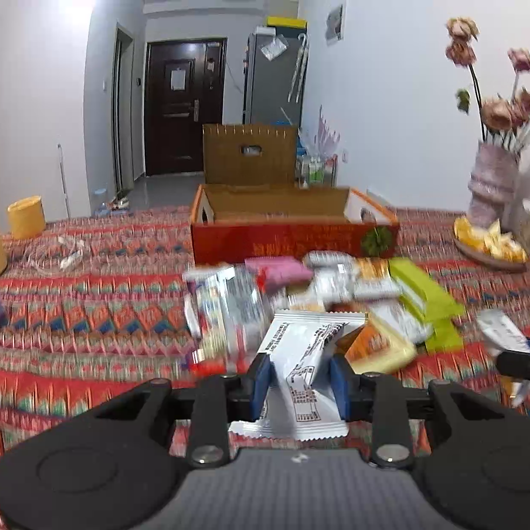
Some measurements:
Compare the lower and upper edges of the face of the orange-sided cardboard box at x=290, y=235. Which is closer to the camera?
the upper edge

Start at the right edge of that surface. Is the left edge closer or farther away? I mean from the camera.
closer

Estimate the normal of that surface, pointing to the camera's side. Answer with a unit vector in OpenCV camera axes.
x=0.13, y=0.51, z=-0.85

